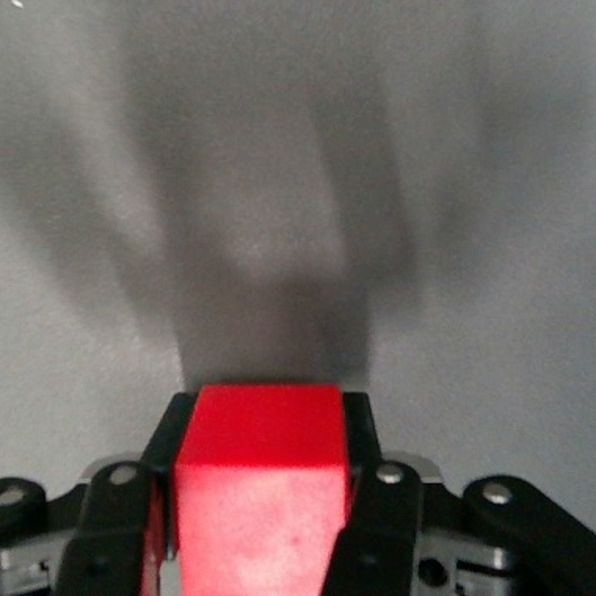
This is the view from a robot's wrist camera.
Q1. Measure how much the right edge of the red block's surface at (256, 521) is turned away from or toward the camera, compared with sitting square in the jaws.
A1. 1° toward the camera

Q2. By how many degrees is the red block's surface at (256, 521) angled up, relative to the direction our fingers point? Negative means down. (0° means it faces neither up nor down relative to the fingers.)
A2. -2

